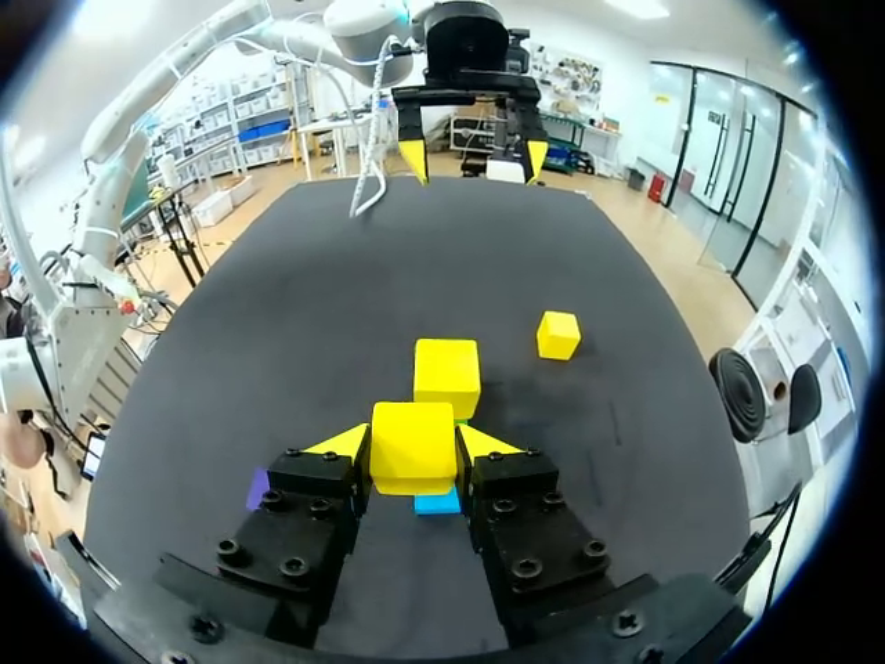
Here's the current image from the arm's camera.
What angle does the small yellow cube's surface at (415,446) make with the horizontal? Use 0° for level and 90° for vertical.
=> 1°
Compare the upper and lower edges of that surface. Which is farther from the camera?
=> the upper edge
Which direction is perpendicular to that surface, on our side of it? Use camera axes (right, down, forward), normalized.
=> x=0.07, y=-0.69, z=-0.72
